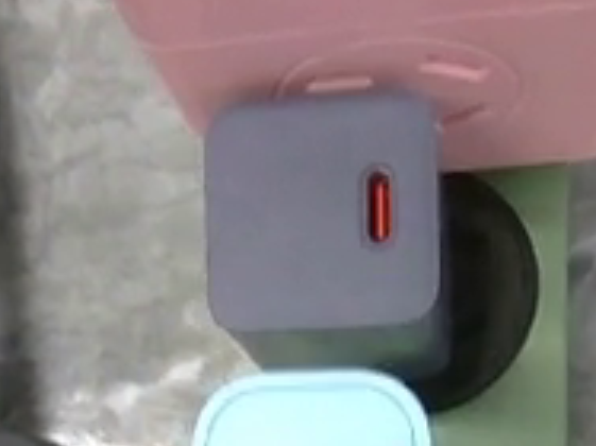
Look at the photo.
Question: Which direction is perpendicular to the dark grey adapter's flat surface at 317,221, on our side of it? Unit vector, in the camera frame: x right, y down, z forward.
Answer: x=-0.15, y=-0.29, z=-0.95

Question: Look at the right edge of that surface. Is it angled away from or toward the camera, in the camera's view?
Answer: Toward the camera

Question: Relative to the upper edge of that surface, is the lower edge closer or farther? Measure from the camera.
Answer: Closer

